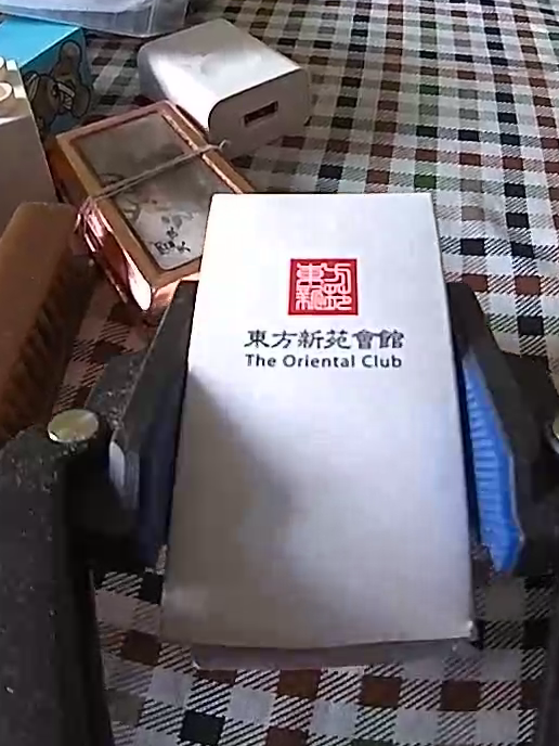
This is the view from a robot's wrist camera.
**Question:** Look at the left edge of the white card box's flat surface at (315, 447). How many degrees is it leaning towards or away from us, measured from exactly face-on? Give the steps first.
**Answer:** Normal (right, down, forward): x=-0.06, y=-0.42, z=-0.91
Result: Away from us by 1 degree

